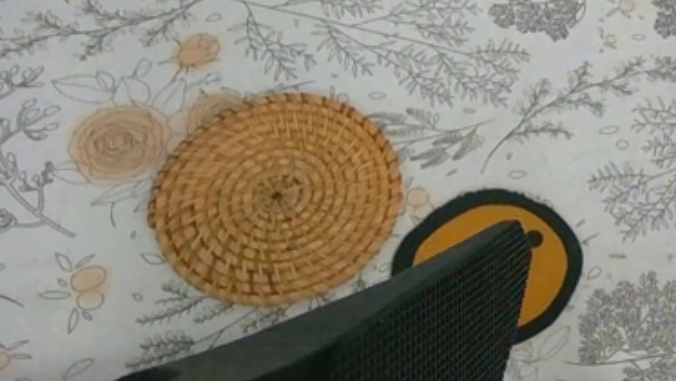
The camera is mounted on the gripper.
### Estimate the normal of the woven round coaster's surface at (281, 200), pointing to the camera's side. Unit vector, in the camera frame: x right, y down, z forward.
x=-0.19, y=-0.32, z=-0.93

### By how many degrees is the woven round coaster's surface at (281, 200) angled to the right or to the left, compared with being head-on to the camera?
left by 15°

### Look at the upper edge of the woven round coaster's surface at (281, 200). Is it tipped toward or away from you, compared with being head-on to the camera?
away

